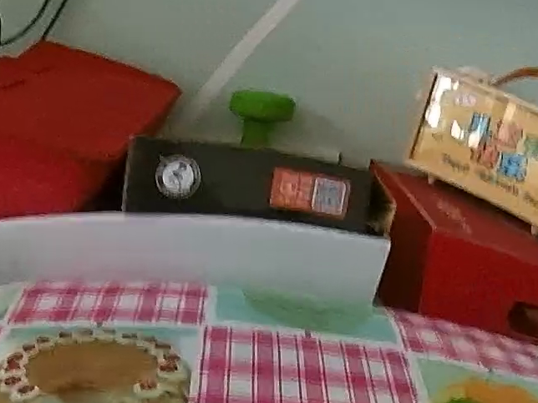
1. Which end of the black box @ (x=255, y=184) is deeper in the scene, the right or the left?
right
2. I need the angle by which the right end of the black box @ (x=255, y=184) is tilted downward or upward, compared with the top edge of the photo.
8° down
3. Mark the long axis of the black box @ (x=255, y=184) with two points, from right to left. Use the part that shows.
(x=386, y=211) and (x=122, y=173)
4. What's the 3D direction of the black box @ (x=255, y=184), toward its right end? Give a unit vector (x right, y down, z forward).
(0.97, 0.17, 0.19)
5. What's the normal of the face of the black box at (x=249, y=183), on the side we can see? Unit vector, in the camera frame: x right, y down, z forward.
(0.19, 0.01, -0.98)
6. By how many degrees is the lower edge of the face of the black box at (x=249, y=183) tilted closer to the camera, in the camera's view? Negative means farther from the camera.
2
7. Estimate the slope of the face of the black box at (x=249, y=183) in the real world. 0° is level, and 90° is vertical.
70°
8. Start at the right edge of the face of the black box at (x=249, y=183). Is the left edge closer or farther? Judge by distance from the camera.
closer
